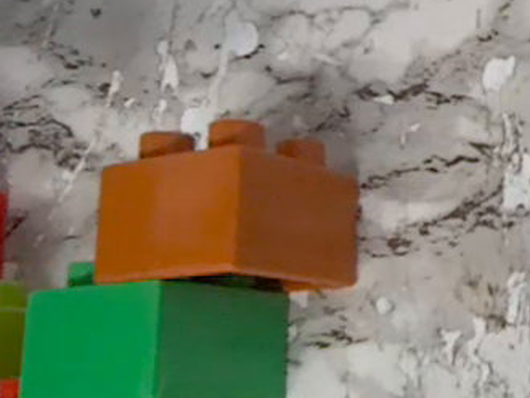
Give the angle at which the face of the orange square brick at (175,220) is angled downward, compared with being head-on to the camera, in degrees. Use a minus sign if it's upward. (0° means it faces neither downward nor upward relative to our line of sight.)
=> -11
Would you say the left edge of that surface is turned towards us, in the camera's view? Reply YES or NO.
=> NO
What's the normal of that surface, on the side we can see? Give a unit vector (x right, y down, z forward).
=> (-0.63, -0.15, -0.76)
